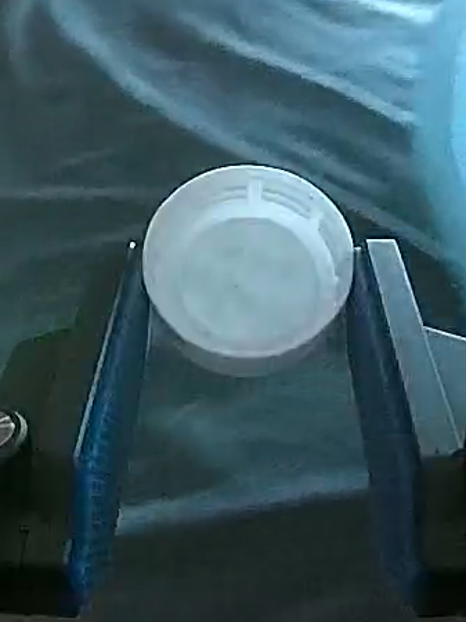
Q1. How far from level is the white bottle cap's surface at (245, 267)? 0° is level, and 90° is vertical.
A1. 23°.

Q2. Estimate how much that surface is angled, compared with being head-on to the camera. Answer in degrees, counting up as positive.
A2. 16

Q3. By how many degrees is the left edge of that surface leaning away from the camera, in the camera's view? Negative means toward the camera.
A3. 1

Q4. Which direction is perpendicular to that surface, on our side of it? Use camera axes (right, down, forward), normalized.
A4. x=-0.03, y=-0.23, z=-0.97

